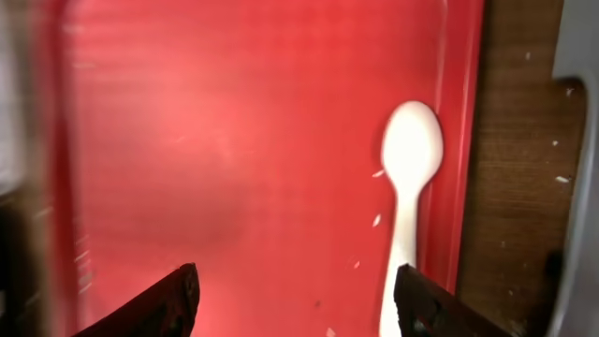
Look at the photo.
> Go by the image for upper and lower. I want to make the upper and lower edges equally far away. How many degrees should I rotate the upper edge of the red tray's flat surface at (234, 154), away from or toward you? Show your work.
Normal (right, down, forward): (-0.21, 0.11, -0.97)
Result: Turn it away from me by 4°.
